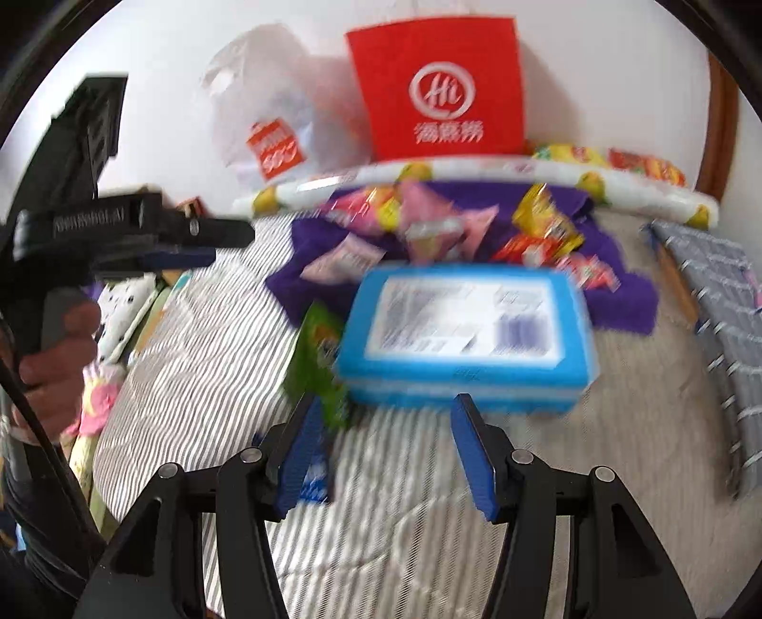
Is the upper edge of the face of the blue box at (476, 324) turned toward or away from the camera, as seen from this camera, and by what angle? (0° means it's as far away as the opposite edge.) away by 36 deg
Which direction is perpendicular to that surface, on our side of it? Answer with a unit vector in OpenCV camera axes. (-0.21, -0.63, -0.75)
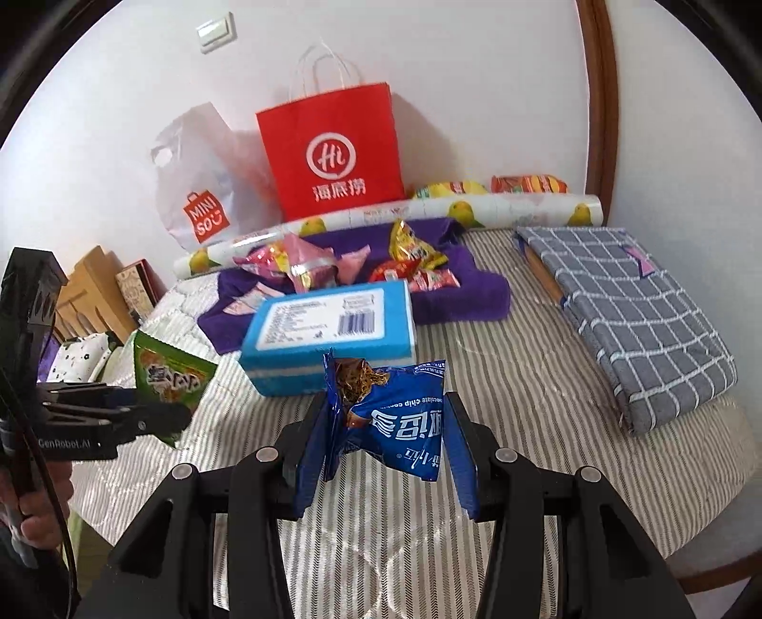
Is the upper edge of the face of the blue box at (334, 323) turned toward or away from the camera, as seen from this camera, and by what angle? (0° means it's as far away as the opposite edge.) away by 47 deg
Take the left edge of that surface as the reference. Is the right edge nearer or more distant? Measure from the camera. nearer
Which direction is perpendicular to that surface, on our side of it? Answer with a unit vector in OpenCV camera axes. (-0.15, -0.74, -0.65)
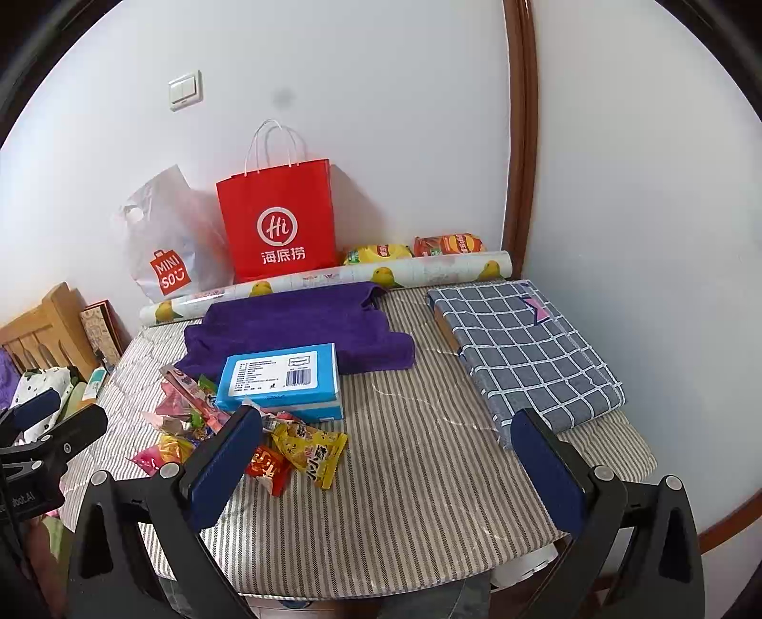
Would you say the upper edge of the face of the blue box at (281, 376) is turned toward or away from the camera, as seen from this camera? away
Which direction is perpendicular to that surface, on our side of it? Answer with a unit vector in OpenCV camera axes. (-0.03, -0.82, -0.57)
